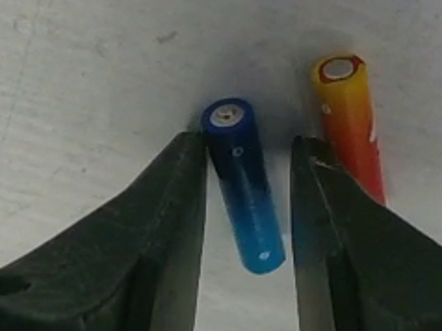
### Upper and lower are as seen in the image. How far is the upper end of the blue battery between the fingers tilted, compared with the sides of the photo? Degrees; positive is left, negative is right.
15

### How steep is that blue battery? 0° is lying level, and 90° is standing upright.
3°.

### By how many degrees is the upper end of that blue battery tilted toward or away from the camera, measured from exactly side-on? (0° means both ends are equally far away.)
43° toward the camera.

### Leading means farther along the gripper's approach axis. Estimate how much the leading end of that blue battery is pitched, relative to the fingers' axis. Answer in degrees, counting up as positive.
74

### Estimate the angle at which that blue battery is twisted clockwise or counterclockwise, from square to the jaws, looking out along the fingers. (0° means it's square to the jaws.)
11° counterclockwise.

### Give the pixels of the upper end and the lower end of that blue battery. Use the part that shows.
(222, 99) and (268, 272)

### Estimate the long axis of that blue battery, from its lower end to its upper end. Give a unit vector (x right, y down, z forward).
x=-0.21, y=-0.73, z=-0.65

